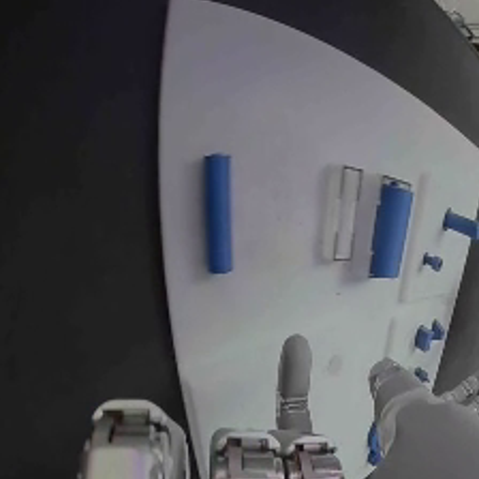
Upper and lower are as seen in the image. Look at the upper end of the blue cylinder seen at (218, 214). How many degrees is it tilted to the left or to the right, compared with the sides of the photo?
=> 2° left
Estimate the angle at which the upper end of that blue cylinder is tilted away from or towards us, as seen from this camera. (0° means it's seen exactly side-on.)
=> 8° towards
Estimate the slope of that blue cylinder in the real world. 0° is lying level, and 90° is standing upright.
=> 2°
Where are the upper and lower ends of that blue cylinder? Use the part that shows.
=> (218, 154) and (221, 273)
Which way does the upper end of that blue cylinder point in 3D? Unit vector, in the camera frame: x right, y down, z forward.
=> [-0.04, -0.98, -0.20]
